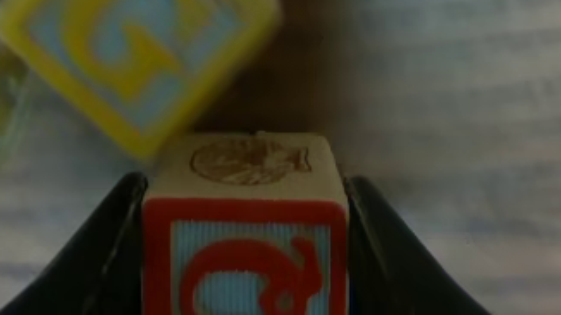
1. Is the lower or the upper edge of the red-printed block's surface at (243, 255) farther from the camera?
the lower edge
